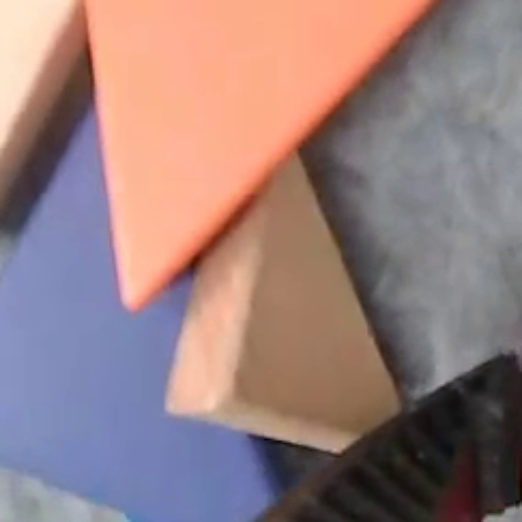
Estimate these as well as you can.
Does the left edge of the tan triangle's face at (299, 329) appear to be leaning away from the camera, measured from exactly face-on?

no

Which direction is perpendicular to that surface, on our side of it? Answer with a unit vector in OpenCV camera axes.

[0.50, -0.01, -0.87]

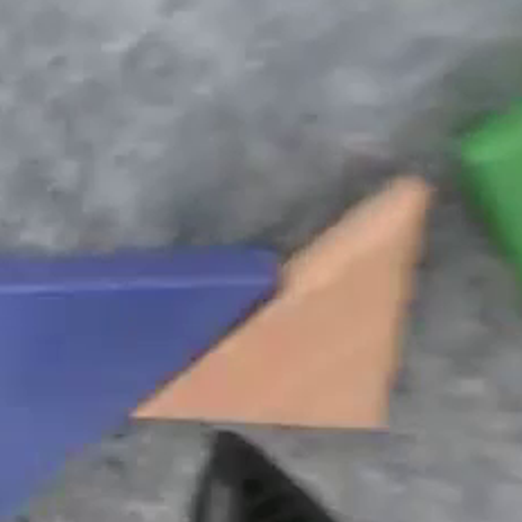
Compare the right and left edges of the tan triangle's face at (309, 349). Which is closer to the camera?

left

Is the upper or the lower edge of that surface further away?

lower

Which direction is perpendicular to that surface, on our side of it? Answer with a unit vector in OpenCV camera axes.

[0.20, 0.41, -0.89]

